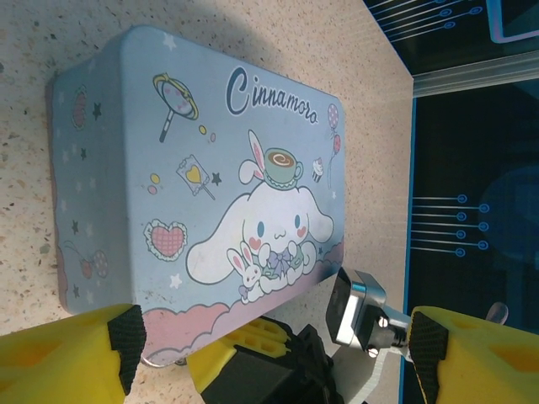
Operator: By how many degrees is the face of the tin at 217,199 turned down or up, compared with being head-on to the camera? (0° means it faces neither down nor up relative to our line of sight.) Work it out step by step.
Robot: Normal (right, down, forward): (0.78, 0.04, -0.62)
Result: Down by 3°.
